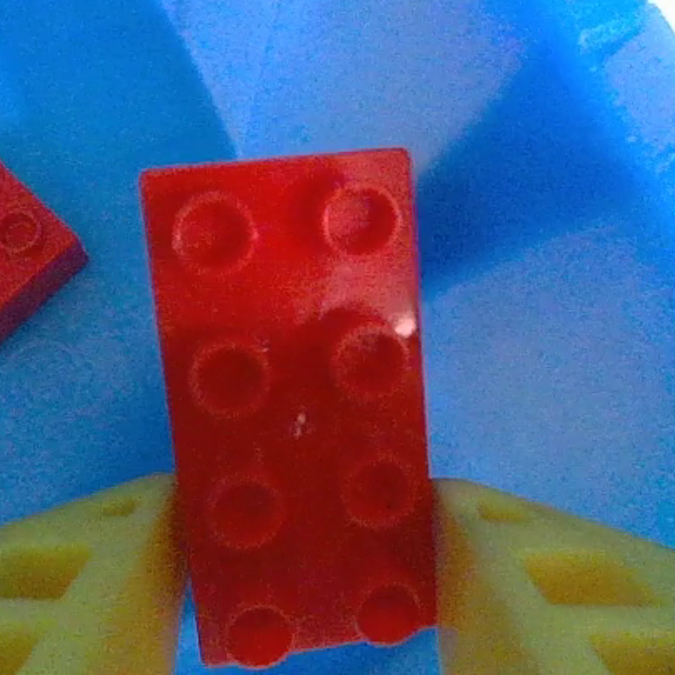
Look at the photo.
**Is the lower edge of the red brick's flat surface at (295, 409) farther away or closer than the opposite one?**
Farther away.

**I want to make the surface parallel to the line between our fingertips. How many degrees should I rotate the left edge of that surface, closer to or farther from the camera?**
Turn it 7° farther from the camera.

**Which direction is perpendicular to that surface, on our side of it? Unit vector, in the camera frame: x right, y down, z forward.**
(0.17, 0.21, -0.96)

